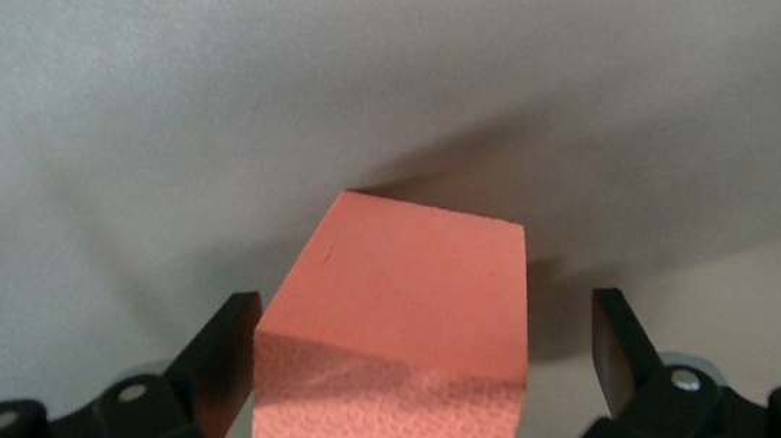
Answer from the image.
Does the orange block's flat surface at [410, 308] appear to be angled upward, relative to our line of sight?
Yes.
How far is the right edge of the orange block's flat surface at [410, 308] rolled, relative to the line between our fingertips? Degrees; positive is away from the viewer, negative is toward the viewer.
10
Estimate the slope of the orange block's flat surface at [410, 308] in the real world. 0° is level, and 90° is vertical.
89°.
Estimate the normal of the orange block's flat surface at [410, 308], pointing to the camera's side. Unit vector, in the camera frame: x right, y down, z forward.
x=0.11, y=-0.83, z=-0.55
